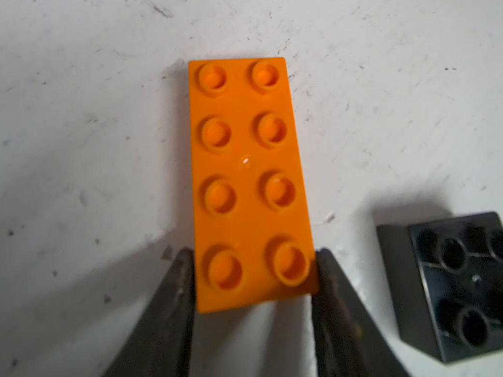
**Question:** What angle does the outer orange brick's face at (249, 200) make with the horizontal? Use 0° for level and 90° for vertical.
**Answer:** 4°

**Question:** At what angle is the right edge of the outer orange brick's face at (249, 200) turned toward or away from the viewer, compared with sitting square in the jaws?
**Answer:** 6° away

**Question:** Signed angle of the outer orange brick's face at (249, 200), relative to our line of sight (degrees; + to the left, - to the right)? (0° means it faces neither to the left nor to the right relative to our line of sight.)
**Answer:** -5

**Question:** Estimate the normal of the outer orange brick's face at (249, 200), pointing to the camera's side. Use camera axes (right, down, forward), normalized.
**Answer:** (0.09, -0.10, -0.99)

